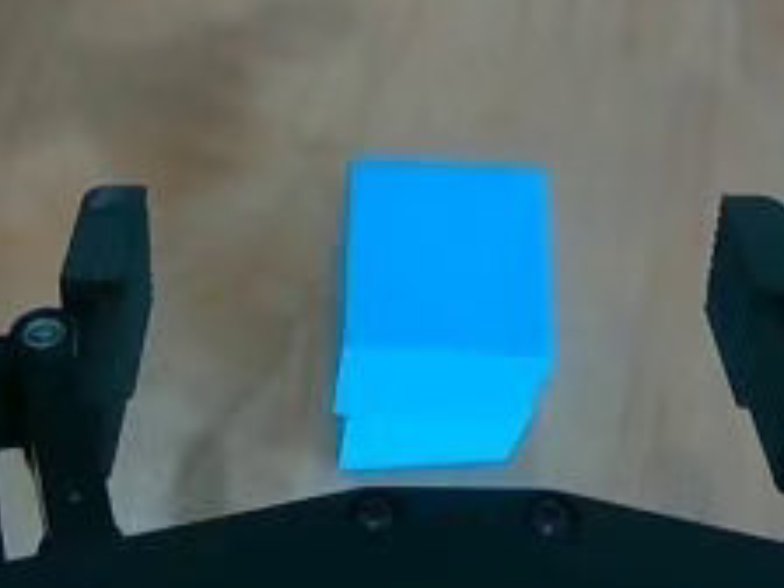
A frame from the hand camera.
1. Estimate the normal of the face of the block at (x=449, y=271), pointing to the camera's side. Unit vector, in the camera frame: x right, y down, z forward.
(0.07, -0.35, -0.93)
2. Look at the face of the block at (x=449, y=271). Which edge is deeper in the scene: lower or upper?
Upper.
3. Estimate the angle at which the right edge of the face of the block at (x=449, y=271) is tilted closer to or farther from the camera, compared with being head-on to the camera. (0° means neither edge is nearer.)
Farther by 6°.
